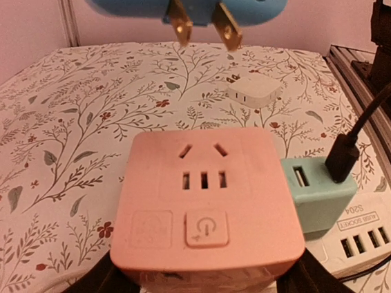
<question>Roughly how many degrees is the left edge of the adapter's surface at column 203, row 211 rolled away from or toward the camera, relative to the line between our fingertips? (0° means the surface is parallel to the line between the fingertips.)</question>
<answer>1 deg away</answer>
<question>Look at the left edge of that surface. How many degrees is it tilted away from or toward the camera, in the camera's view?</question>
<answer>2 deg away</answer>
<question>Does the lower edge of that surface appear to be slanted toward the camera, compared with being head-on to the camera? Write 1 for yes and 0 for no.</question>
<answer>1</answer>
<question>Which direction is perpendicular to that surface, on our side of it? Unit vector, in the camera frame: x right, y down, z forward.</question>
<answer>[-0.05, -0.68, -0.73]</answer>
